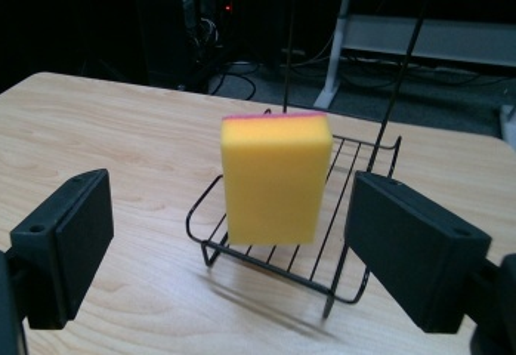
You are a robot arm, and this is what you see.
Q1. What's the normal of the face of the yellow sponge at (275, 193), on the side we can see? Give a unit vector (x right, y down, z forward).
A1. [0.06, 0.67, -0.74]

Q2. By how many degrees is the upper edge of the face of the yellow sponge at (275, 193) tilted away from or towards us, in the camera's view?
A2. 45 degrees towards

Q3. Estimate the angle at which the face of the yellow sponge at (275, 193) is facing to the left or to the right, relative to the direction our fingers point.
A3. 4 degrees left

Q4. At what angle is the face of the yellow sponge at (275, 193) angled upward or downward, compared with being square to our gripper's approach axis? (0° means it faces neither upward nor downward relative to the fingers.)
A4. 25 degrees down

